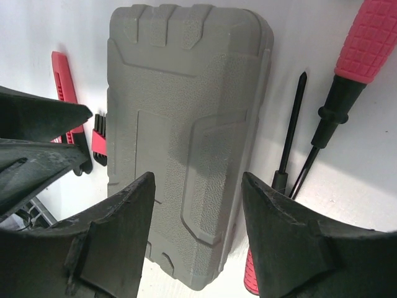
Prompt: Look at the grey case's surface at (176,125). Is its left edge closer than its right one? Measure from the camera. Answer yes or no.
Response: No.

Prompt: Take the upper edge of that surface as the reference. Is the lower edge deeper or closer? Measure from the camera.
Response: Deeper.

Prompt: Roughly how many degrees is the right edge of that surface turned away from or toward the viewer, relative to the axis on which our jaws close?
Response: 35 degrees toward.

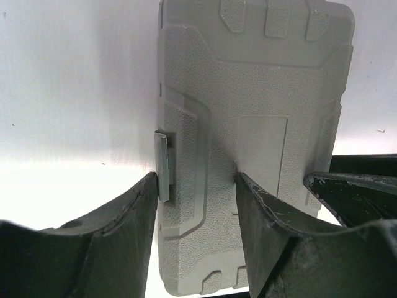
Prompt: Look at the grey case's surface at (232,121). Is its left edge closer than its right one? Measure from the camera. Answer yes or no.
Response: Yes.

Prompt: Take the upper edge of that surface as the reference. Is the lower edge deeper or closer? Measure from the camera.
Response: Deeper.

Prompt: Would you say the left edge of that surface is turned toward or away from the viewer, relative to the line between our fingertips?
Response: Toward.

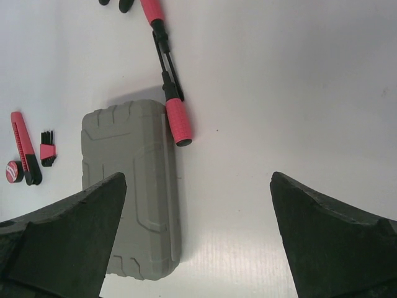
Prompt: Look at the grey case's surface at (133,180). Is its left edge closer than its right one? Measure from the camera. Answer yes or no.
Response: No.

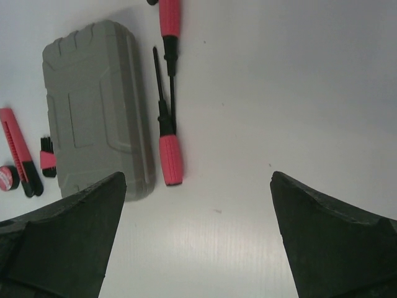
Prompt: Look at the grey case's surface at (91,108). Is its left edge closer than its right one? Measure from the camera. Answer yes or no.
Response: No.

